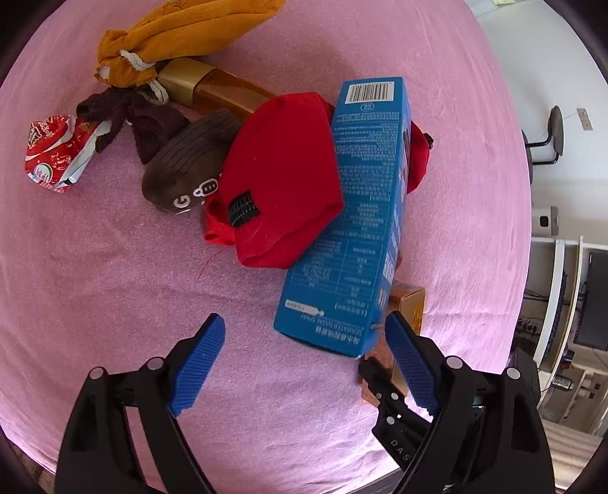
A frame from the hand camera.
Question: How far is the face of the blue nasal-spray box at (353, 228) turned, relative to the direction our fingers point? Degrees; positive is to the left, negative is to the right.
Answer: 31

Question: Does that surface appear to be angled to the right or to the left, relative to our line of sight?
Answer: left

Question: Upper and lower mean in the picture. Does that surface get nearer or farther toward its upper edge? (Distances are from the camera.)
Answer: farther

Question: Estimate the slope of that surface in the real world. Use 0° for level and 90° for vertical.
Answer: 51°

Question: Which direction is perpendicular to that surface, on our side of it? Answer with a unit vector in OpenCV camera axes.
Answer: x=-0.45, y=-0.28, z=-0.85

